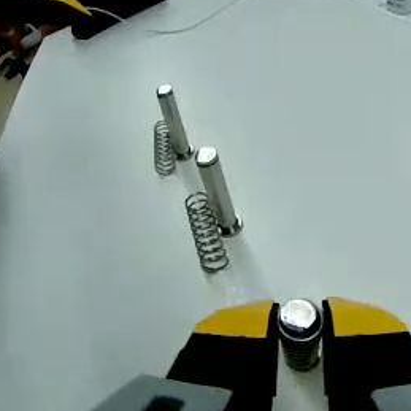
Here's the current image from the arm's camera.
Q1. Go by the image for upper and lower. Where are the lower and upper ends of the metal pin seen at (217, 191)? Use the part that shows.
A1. (234, 234) and (202, 147)

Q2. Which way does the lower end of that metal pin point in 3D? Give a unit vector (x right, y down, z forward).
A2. (0.27, 0.63, 0.73)

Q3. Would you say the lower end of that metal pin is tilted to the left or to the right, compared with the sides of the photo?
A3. to the right

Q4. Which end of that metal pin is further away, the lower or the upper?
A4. the lower end

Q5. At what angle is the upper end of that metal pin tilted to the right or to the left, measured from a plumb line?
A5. to the left by 2°

